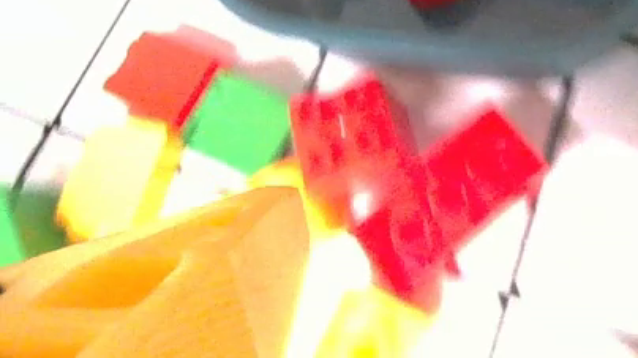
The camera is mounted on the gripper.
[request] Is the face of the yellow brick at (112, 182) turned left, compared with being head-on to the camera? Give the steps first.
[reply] Normal (right, down, forward): [-0.33, -0.16, -0.93]
Result: Yep
